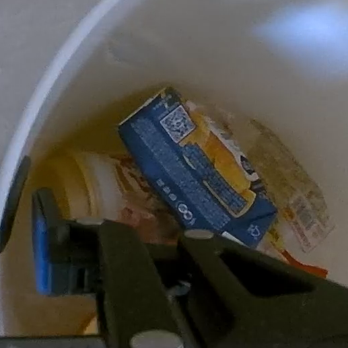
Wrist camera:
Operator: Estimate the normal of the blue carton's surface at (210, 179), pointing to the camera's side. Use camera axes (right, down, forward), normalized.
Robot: x=0.00, y=-0.08, z=-1.00
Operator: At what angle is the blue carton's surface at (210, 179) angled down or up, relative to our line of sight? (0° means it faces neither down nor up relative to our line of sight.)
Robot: 4° up
